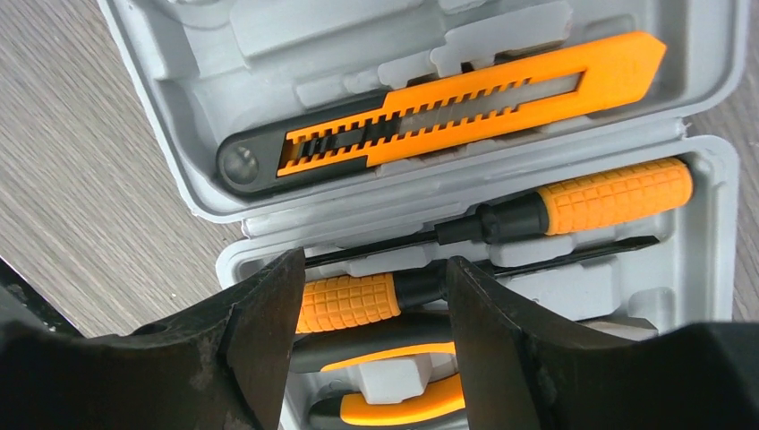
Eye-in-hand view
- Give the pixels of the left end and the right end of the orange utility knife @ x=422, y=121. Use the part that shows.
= x=217, y=174 and x=666, y=59
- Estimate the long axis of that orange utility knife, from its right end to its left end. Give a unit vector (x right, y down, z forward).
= [-0.97, 0.22, 0.13]
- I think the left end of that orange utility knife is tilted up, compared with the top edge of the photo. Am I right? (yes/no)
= no
